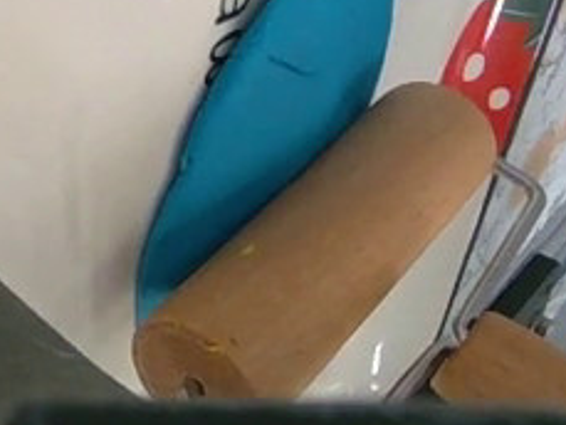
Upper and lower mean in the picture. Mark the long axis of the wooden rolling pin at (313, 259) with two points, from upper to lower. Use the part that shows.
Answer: (468, 101) and (165, 409)
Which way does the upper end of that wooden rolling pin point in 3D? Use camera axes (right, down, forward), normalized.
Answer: x=0.56, y=-0.57, z=0.60
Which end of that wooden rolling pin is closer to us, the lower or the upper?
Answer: lower
